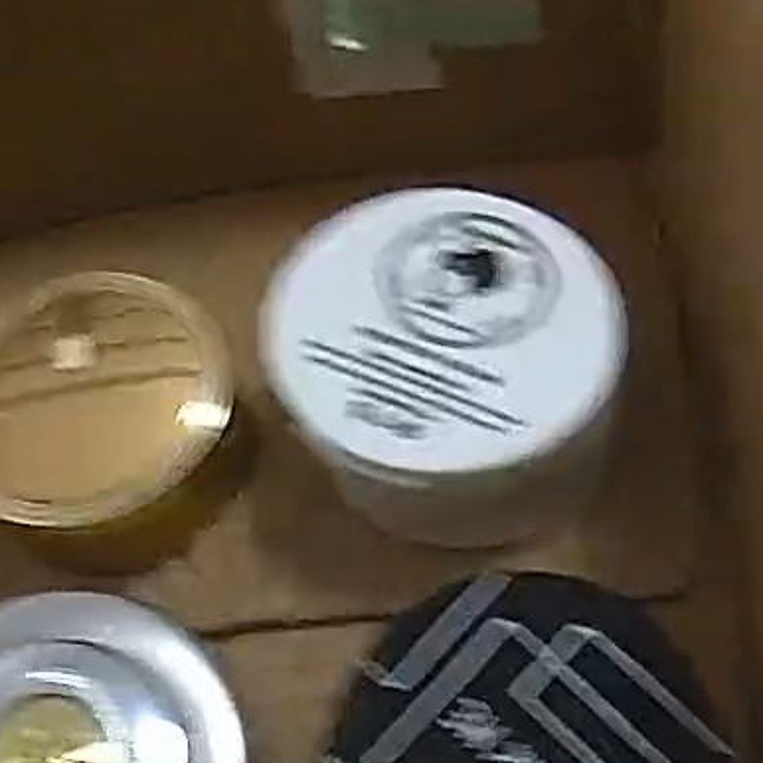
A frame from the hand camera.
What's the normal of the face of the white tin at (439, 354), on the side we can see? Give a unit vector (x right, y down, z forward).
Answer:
x=-0.18, y=-0.49, z=-0.86
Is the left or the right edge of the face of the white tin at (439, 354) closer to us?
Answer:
the right edge
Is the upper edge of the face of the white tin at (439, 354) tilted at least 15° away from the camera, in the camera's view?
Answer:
yes
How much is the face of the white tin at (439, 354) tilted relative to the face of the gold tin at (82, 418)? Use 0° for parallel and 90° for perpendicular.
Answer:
2°
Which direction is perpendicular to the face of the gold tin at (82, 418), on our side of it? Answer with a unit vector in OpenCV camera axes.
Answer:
x=-0.14, y=-0.47, z=-0.87
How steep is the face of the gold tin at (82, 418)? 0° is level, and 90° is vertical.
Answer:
0°
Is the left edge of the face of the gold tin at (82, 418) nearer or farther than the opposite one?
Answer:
farther
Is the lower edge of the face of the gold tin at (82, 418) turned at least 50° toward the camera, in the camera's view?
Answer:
no
